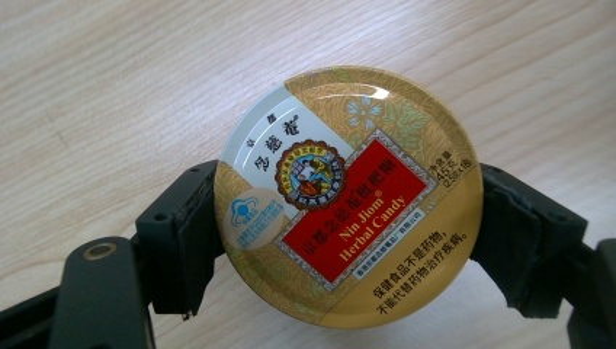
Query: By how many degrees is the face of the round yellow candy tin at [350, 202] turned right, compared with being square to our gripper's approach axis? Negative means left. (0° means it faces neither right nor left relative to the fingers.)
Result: -4
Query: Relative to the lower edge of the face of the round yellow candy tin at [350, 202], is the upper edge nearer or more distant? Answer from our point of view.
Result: Nearer.
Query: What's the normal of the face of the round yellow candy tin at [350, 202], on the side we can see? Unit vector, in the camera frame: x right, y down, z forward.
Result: x=-0.07, y=0.13, z=-0.99
